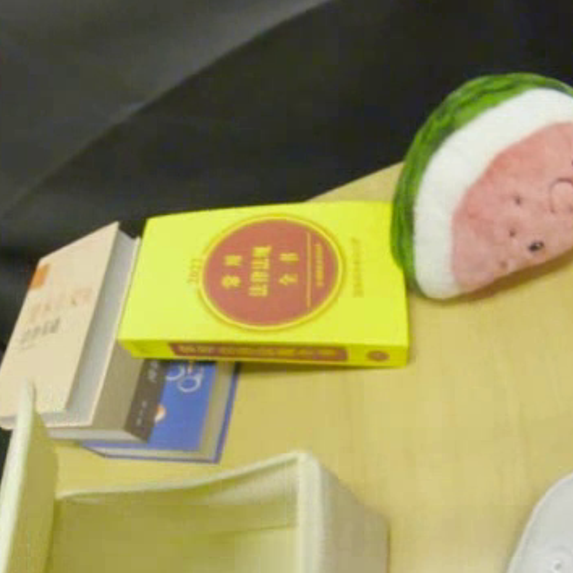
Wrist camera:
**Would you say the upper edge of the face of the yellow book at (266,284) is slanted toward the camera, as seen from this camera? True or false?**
False.

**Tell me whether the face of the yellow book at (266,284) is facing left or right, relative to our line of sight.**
Left.

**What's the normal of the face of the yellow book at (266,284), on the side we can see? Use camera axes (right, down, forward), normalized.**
[-0.15, -0.56, -0.81]

